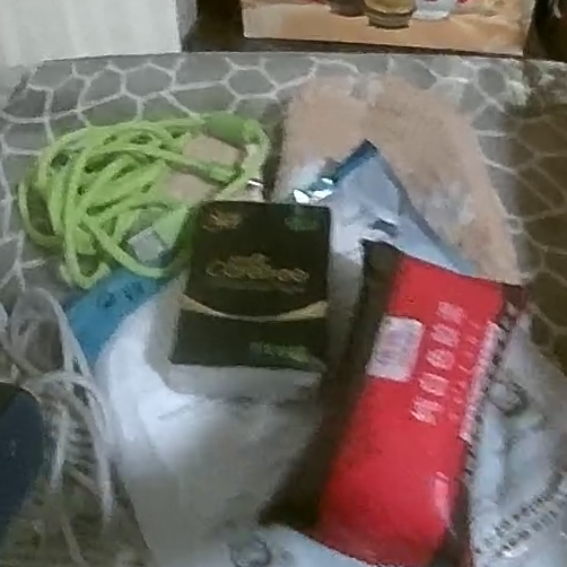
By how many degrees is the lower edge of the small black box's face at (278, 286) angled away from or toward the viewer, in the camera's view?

34° toward.

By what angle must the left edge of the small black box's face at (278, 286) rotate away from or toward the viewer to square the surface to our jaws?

Turn it 2° toward the viewer.

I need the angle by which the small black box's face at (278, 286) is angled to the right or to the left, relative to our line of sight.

5° left.

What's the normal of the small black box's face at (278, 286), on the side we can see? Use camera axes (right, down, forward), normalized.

[-0.07, -0.57, -0.82]

